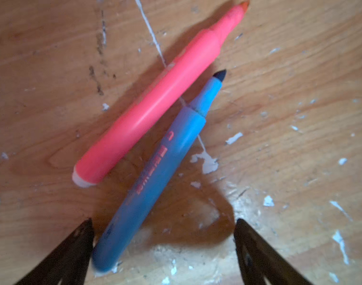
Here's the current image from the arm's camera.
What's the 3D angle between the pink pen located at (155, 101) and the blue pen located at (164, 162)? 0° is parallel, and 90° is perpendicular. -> 12°
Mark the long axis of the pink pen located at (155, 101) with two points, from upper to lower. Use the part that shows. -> (247, 0) and (78, 185)
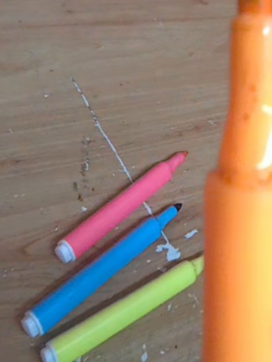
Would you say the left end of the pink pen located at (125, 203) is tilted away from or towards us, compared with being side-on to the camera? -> Towards
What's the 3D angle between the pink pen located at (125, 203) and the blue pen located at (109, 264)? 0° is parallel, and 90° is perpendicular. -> 3°
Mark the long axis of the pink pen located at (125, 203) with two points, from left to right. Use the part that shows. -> (58, 258) and (186, 152)
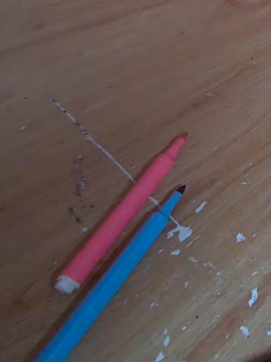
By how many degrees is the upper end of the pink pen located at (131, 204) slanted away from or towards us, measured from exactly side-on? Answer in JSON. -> {"direction": "away", "degrees": 17}
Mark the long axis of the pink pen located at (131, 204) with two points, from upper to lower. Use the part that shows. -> (187, 135) and (61, 292)
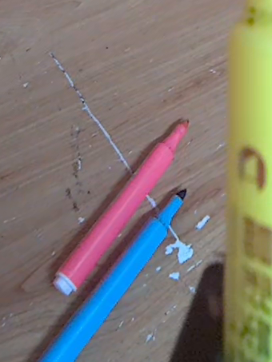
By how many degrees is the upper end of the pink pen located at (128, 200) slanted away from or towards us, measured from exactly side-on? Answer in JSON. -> {"direction": "away", "degrees": 15}
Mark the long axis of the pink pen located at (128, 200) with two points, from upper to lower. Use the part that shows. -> (188, 121) and (59, 291)
